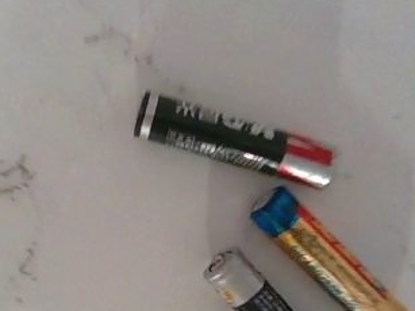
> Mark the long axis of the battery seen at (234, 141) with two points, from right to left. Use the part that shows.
(334, 170) and (138, 113)
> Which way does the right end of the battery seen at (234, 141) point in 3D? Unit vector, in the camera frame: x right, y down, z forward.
x=0.95, y=0.28, z=0.13
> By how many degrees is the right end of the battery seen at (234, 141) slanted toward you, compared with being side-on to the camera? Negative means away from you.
-10
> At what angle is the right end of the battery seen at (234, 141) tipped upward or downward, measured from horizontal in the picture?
16° downward
